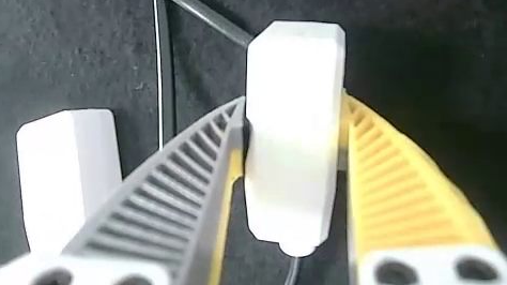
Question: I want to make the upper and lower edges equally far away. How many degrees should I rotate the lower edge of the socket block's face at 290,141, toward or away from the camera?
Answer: turn it 17 degrees toward the camera

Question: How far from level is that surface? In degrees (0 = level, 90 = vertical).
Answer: 16 degrees

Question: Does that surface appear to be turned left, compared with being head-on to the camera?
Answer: yes

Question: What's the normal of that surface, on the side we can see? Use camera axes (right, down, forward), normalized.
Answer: (-0.24, 0.28, -0.93)

